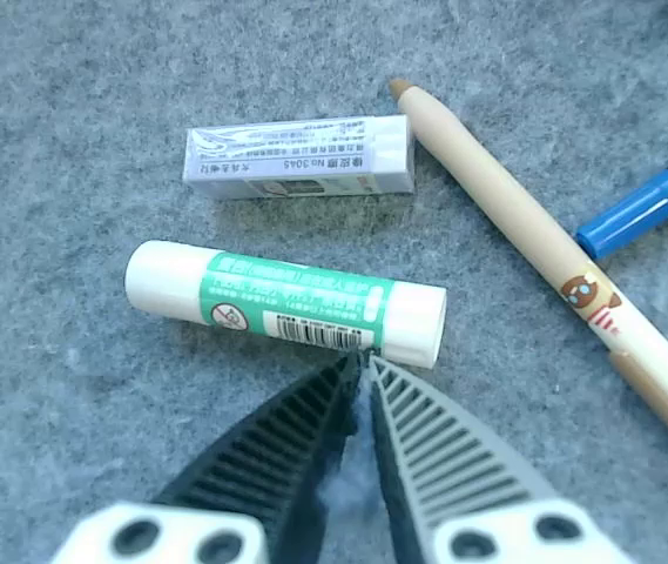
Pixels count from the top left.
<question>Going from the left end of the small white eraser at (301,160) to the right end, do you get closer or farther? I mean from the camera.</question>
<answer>Closer</answer>
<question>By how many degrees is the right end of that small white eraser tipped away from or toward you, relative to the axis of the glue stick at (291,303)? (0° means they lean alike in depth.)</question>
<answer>Away from me by 3 degrees</answer>
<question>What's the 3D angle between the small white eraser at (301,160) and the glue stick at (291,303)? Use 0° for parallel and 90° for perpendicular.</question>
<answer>9 degrees</answer>
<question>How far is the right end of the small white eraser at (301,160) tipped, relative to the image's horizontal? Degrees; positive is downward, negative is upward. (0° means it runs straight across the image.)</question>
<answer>-3</answer>
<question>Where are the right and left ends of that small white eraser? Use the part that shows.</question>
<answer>(413,155) and (181,165)</answer>
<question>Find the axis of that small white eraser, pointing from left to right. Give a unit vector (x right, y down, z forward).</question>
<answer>(0.96, 0.00, -0.27)</answer>
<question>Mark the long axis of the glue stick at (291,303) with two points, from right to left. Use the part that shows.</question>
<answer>(442,331) and (126,273)</answer>
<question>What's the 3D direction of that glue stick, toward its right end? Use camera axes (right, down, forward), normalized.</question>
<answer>(0.94, 0.16, -0.29)</answer>
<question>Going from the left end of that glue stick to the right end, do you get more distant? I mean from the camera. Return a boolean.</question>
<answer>False</answer>
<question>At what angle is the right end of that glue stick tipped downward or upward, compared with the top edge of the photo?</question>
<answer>Downward by 10 degrees</answer>
